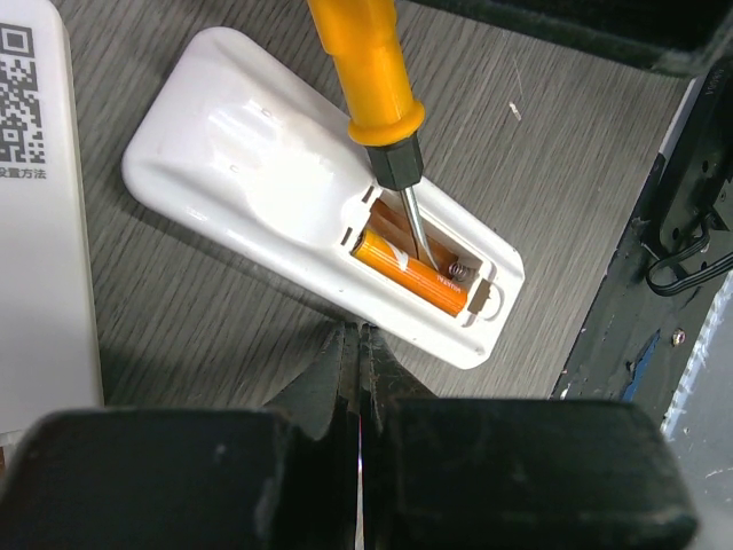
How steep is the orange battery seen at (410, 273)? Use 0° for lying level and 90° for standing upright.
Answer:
2 degrees
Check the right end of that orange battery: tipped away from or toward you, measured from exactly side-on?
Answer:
Away from me
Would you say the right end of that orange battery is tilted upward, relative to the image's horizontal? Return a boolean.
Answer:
False
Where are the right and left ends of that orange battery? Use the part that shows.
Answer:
(463, 307) and (357, 240)
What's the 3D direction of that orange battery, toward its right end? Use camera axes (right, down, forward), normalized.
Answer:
(0.76, 0.45, 0.48)
